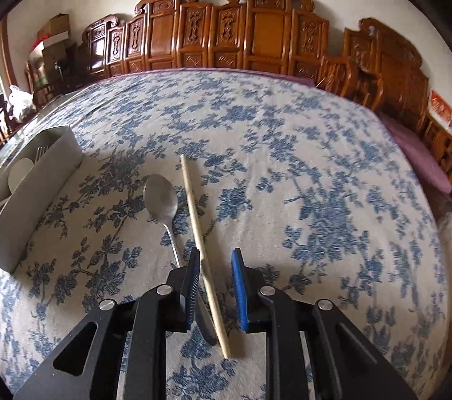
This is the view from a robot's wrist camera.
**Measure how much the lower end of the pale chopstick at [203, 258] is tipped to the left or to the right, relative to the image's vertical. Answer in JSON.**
{"direction": "right", "degrees": 13}

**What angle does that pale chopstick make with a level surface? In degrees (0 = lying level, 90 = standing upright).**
0 degrees

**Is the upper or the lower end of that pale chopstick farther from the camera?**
upper

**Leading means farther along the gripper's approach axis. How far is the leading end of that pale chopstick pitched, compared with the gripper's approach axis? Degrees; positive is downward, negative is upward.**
-39

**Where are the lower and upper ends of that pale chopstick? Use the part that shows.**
[228, 358] and [182, 155]

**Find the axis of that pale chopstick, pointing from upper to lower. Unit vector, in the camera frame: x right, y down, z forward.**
[0.26, 0.76, -0.60]

